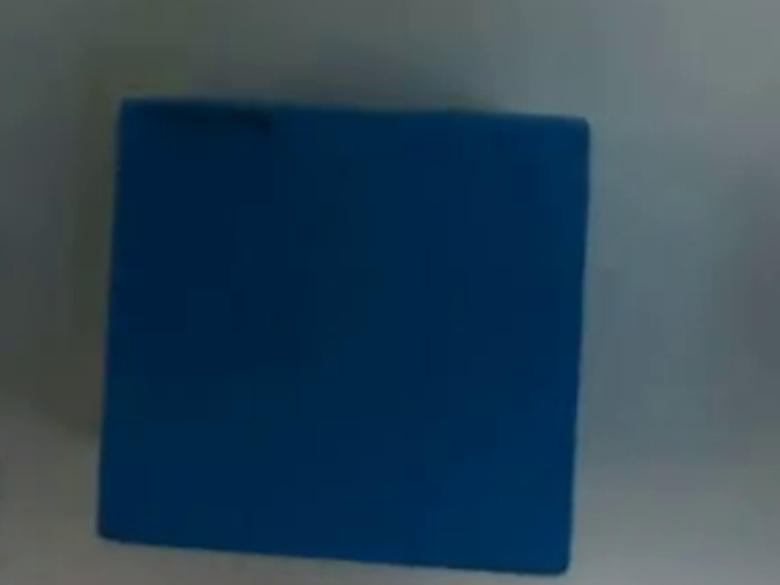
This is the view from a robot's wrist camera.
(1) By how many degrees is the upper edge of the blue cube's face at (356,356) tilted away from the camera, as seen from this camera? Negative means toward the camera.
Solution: -7
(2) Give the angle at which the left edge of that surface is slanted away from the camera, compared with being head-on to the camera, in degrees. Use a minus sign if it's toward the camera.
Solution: -4
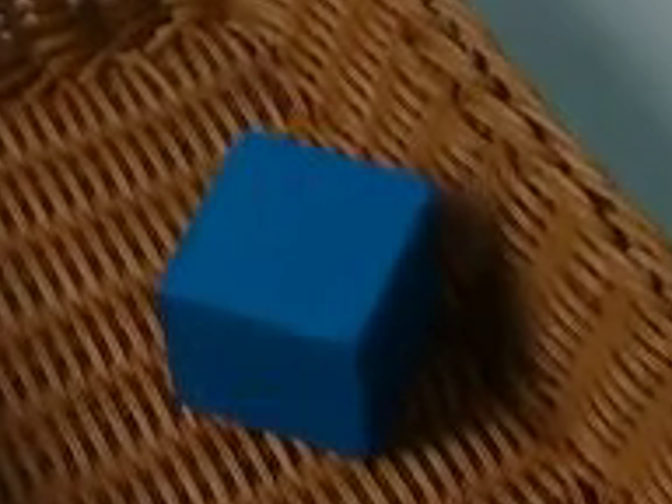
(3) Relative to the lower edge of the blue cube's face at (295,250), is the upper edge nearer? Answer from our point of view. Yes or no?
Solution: No.
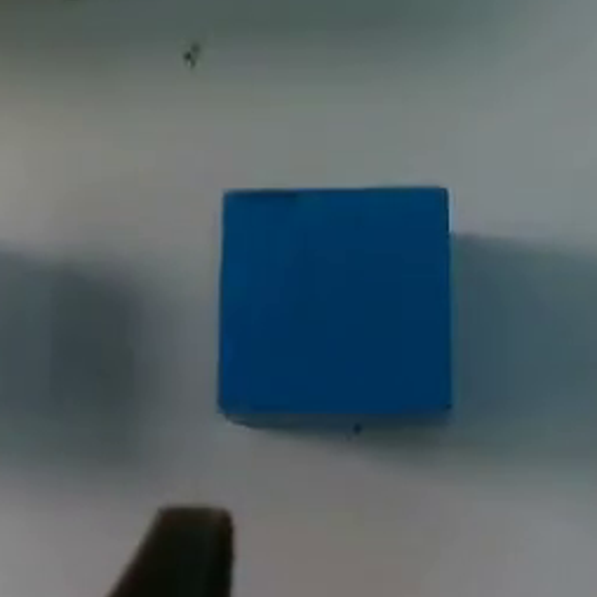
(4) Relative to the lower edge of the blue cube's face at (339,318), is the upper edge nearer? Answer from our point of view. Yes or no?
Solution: No.
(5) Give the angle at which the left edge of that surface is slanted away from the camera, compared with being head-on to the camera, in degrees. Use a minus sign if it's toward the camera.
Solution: 3
